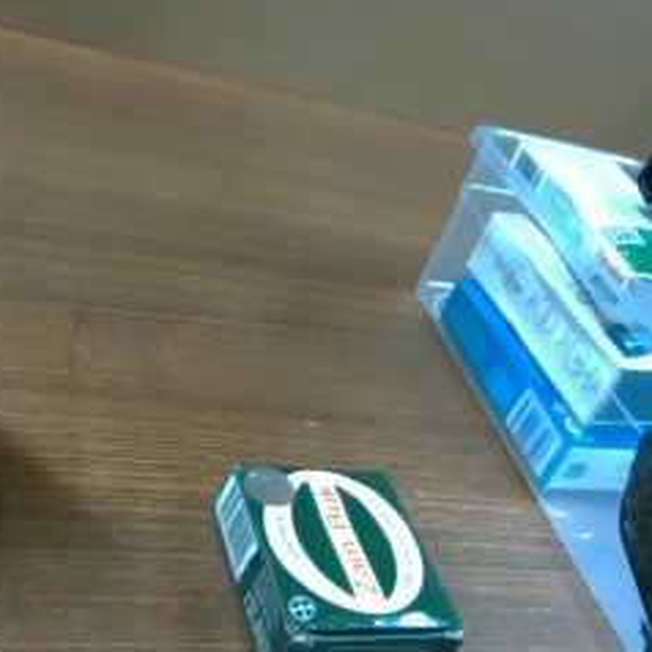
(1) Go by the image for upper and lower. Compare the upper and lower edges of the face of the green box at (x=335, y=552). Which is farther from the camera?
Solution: The upper edge
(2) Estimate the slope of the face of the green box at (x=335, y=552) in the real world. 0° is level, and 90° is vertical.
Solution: 3 degrees
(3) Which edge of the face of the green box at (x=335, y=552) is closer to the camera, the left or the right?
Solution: The left edge
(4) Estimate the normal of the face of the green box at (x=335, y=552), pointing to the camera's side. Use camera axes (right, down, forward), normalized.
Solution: x=0.37, y=-0.77, z=-0.53
